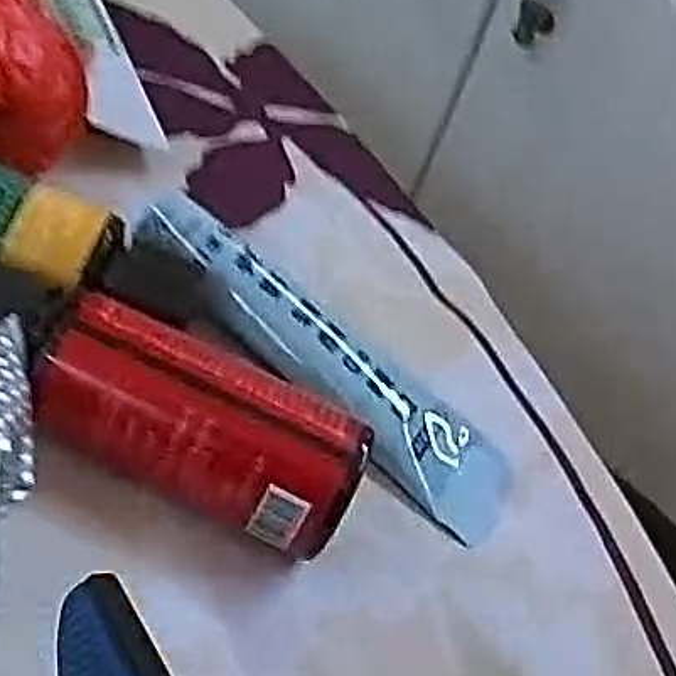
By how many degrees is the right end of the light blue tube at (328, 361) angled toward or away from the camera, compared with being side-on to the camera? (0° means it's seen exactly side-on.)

Away from the camera by 1 deg.

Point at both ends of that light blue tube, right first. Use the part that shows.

(500, 523) and (147, 207)

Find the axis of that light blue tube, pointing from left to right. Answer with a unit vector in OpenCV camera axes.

(0.77, 0.64, 0.00)

